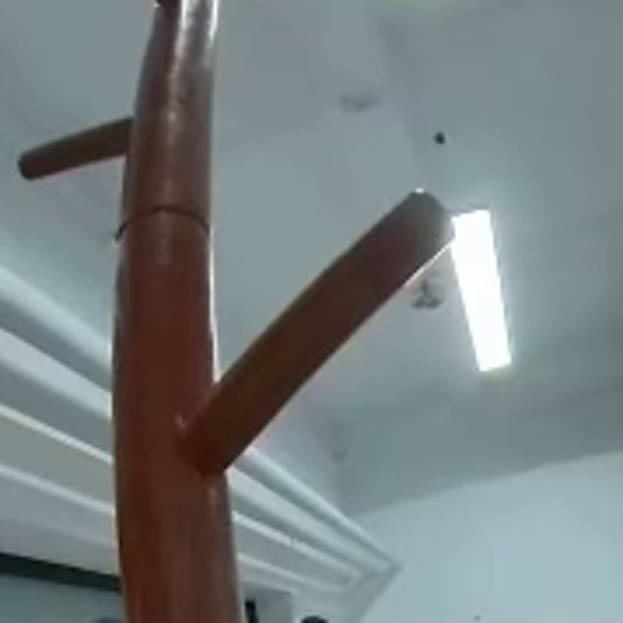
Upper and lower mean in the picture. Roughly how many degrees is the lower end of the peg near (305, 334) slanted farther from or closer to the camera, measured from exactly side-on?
closer by 4°
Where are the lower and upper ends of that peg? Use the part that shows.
(187, 466) and (441, 208)
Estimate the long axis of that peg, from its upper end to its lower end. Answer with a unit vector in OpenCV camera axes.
(-0.70, 0.70, -0.10)
